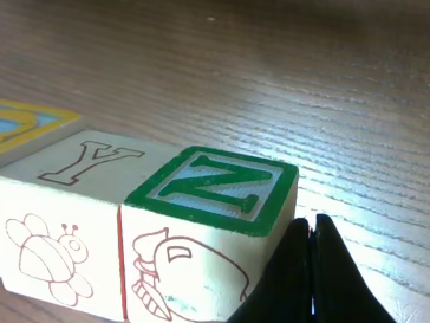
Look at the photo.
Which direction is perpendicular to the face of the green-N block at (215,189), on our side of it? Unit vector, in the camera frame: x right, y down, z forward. x=-0.01, y=-0.88, z=-0.48
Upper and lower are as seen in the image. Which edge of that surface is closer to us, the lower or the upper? the lower edge
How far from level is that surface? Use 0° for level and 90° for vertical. 78 deg
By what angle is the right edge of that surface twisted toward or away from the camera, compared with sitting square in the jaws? 5 deg away from the camera
